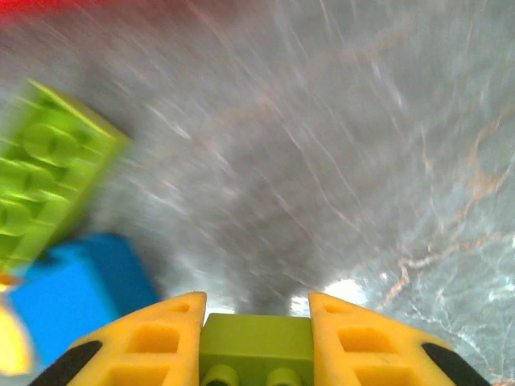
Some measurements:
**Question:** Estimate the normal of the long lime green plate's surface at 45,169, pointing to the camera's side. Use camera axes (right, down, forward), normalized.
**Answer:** (-0.06, 0.07, -1.00)

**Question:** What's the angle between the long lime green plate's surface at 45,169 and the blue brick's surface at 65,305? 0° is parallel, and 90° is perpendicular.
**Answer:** 0 degrees

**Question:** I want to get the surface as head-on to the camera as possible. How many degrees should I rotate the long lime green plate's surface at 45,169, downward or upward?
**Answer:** 0 degrees

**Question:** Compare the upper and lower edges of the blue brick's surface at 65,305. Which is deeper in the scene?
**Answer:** lower

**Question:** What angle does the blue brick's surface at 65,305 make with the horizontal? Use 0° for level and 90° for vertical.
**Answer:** 1 degree

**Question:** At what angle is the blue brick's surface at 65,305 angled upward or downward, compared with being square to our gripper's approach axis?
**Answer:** up by 22 degrees

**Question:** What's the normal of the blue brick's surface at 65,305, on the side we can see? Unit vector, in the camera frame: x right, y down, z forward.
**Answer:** (-0.05, 0.07, -1.00)

